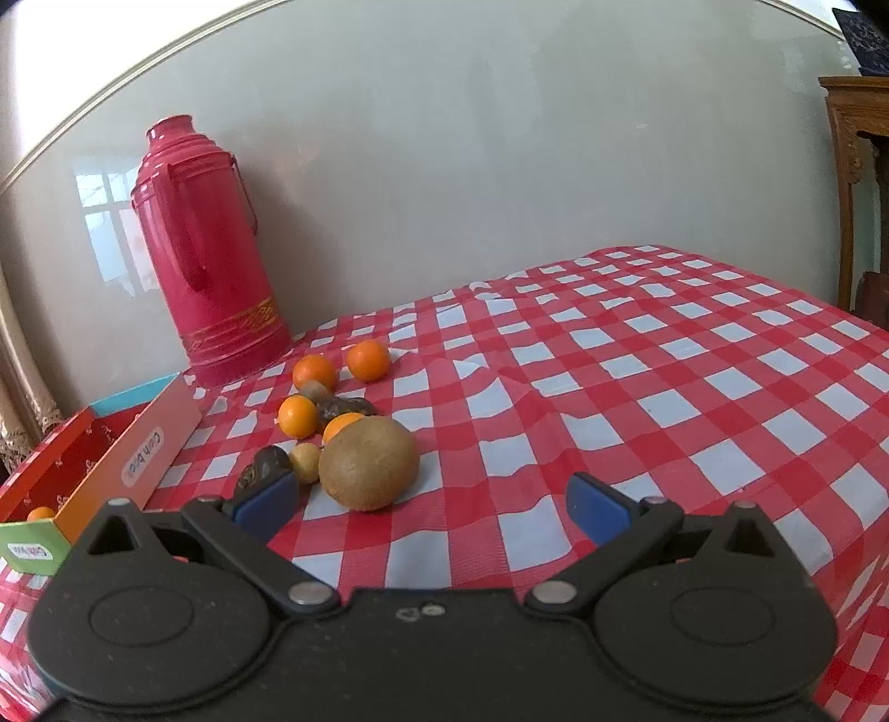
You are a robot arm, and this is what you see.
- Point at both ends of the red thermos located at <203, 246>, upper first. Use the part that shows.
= <174, 115> and <247, 376>
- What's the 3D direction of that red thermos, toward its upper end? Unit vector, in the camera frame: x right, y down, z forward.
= [-0.18, -0.90, -0.40]
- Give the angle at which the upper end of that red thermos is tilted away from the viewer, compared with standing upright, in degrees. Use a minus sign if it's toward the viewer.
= -1
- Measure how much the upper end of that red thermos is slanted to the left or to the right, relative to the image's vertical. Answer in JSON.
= {"direction": "left", "degrees": 16}
